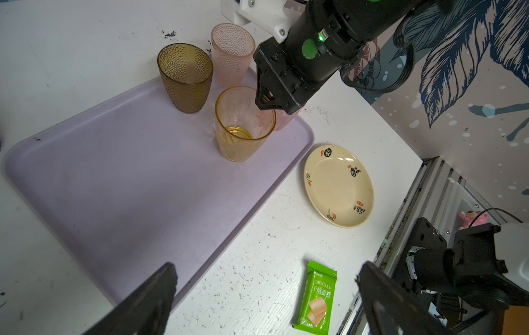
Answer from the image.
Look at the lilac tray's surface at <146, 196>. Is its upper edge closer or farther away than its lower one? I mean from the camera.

farther away

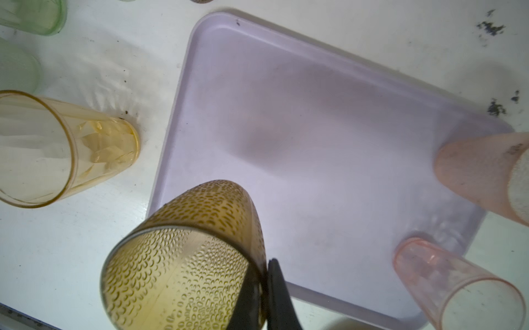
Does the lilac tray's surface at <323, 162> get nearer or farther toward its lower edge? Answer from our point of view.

farther

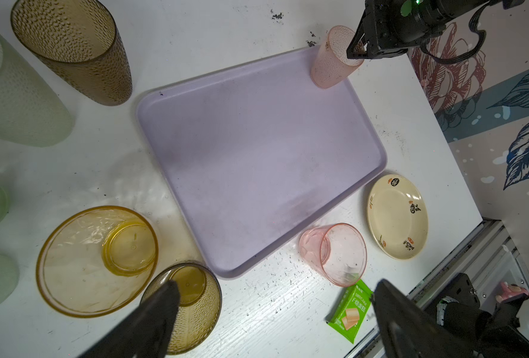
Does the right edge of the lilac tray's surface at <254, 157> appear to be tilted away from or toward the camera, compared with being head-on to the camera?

away

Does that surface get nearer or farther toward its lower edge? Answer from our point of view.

nearer

